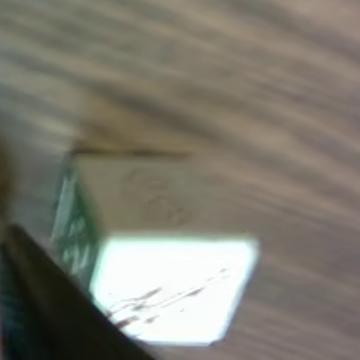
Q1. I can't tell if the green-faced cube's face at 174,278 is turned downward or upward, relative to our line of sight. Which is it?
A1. down

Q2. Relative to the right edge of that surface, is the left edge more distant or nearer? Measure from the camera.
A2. nearer

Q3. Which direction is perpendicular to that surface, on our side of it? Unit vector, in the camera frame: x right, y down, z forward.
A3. x=0.37, y=0.57, z=-0.73

